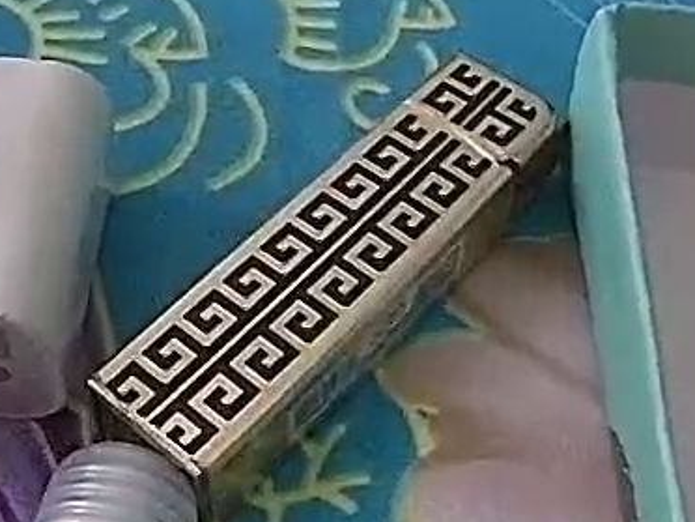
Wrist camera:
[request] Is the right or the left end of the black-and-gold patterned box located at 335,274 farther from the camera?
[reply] right
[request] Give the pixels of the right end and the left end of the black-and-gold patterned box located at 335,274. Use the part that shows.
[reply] 531,82 and 134,462
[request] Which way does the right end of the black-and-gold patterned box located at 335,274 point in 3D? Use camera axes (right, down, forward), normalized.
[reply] (0.62, -0.59, 0.52)
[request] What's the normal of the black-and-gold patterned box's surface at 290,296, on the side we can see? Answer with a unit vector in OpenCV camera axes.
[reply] (0.06, -0.62, -0.78)
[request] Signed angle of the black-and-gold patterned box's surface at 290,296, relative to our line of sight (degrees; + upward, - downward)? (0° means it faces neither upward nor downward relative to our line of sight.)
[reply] 37
